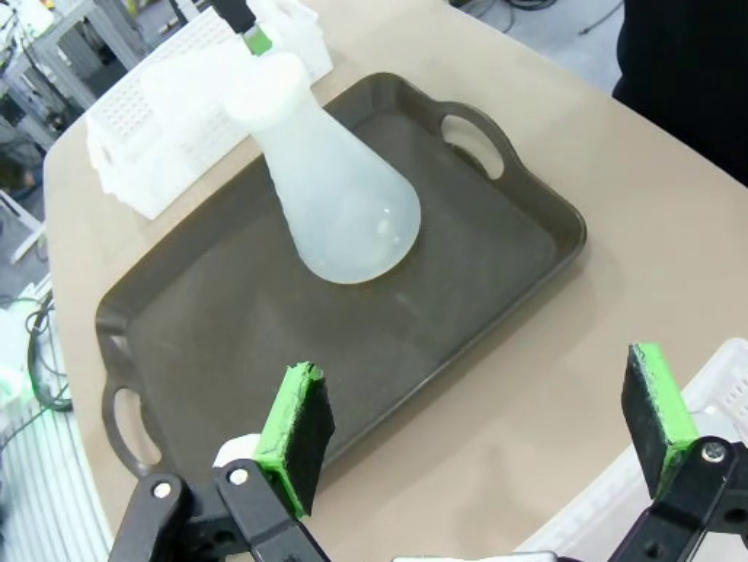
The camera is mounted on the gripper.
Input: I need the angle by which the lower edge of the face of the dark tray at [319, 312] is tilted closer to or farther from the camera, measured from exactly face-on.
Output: Closer by 25°.
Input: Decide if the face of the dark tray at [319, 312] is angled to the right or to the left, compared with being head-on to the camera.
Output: Left.
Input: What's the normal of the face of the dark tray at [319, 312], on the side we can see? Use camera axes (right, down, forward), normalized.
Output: x=-0.37, y=-0.43, z=-0.83
